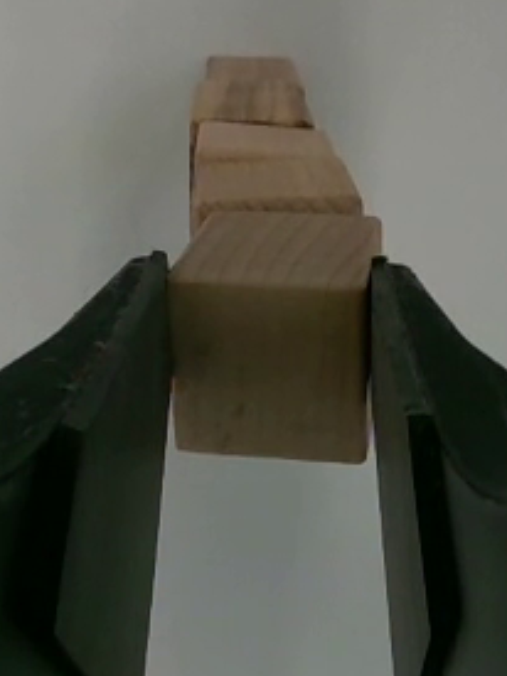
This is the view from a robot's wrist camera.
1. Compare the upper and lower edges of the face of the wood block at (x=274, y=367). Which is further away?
lower
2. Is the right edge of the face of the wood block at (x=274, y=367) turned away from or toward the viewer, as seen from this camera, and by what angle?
toward by 7°
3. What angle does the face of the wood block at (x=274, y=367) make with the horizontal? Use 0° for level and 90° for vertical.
10°
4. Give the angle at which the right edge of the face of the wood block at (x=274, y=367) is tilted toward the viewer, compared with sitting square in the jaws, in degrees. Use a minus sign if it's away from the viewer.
4
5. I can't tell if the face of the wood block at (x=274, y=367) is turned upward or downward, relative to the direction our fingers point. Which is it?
up
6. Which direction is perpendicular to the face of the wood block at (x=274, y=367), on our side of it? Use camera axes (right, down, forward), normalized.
x=-0.12, y=0.50, z=-0.86
